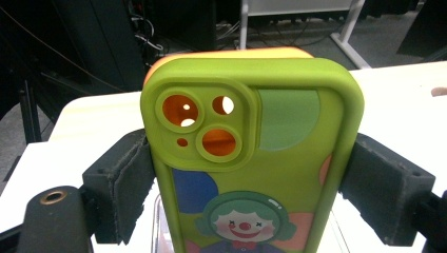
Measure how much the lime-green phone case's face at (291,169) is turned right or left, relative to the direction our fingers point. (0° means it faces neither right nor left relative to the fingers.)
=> 2 degrees left.
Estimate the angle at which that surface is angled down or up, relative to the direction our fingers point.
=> 8 degrees down.
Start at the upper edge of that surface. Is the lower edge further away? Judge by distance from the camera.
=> Yes.
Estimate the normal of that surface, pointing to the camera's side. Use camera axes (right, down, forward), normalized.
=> x=-0.04, y=0.43, z=-0.90
